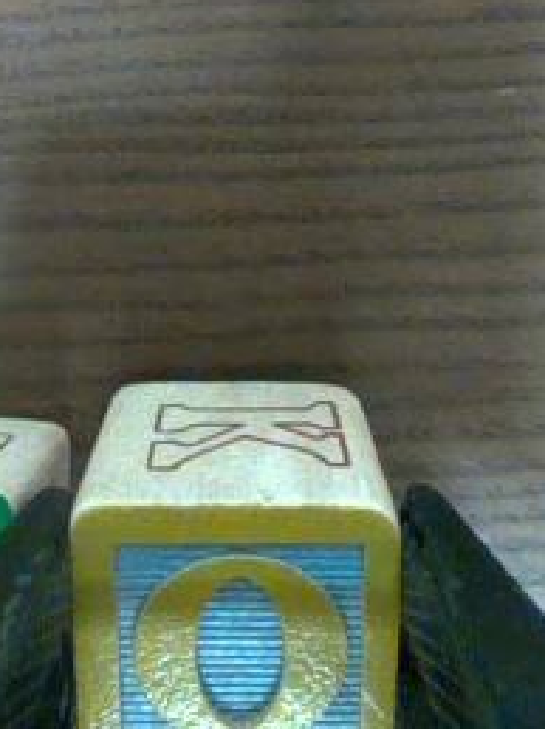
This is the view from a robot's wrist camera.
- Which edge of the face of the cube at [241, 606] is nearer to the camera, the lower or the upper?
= upper
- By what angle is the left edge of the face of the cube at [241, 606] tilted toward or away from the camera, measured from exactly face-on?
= 2° toward
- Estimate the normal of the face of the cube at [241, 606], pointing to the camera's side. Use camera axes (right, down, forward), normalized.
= x=0.07, y=0.15, z=-0.99
